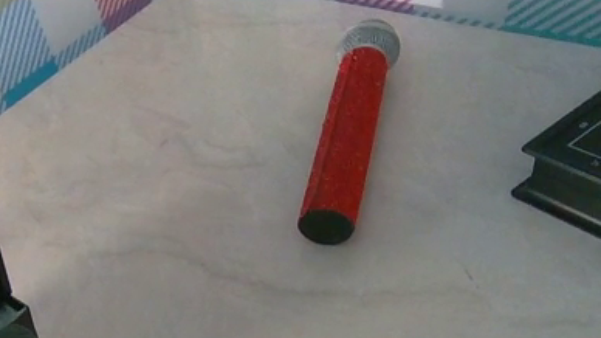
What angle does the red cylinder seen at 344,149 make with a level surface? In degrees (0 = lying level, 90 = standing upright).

2 degrees.

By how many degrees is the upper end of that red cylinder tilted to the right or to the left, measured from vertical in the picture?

To the right by 13 degrees.

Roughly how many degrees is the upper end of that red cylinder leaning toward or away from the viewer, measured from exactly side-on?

Away from the viewer by 48 degrees.

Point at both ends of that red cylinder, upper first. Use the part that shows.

368,46 and 322,244

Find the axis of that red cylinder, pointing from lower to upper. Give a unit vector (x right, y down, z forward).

[0.17, -0.69, 0.71]

